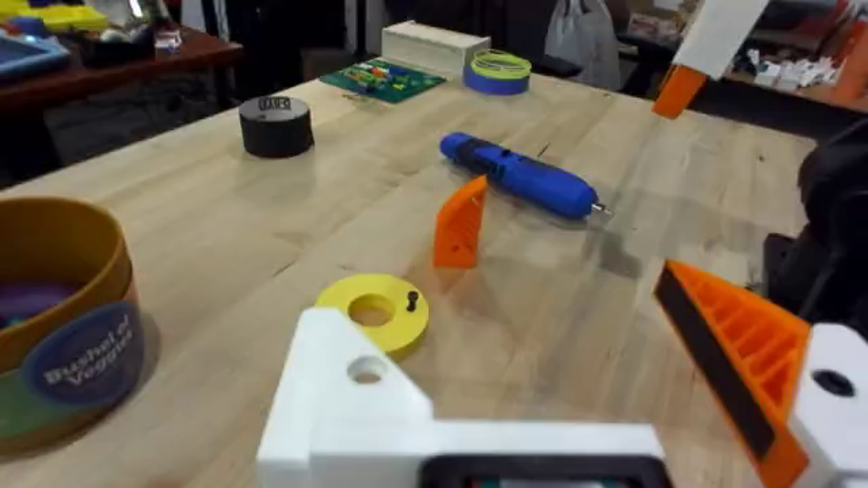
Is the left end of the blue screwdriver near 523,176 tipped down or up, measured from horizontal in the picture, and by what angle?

23° up

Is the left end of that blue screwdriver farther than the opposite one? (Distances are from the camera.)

Yes

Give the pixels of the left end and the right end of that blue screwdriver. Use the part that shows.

441,141 and 609,213

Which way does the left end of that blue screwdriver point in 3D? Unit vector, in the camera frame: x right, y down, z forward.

[-0.73, -0.43, 0.54]

